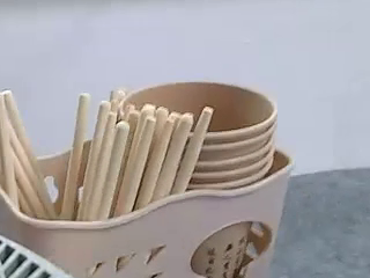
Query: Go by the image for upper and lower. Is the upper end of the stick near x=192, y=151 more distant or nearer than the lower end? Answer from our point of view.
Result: nearer
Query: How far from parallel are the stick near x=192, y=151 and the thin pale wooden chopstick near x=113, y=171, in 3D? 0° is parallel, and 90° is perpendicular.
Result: 6 deg
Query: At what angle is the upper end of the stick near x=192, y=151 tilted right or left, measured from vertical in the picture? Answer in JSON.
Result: {"direction": "right", "degrees": 20}
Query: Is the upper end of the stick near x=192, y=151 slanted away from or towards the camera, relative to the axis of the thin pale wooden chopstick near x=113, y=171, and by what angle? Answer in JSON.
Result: {"direction": "towards", "degrees": 5}
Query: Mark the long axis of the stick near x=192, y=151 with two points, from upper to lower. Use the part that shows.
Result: x=209, y=106 and x=177, y=195
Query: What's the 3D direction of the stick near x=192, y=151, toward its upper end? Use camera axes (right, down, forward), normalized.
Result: x=0.29, y=-0.91, z=-0.30
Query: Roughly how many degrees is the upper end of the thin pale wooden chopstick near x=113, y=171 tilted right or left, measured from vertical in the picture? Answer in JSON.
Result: {"direction": "right", "degrees": 13}
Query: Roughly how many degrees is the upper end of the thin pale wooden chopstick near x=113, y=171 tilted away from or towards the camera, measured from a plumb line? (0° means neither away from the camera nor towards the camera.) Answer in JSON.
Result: {"direction": "away", "degrees": 8}
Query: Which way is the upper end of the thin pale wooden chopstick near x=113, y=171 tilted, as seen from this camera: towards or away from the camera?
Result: towards
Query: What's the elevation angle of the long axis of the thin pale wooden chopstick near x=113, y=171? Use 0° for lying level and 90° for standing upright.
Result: 76 deg
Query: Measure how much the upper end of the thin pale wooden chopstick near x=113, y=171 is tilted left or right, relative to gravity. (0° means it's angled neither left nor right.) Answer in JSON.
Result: {"direction": "right", "degrees": 11}
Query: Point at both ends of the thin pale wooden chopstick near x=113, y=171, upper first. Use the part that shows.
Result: x=125, y=121 and x=102, y=220
